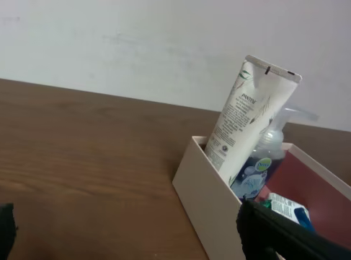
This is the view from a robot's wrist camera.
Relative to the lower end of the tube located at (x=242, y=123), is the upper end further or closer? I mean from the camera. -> Closer.
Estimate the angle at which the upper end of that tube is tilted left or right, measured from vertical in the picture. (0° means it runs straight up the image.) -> 30 deg right.
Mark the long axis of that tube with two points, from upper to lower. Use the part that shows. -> (x=276, y=64) and (x=211, y=176)
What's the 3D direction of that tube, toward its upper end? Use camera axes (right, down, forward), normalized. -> x=0.38, y=-0.86, z=-0.33
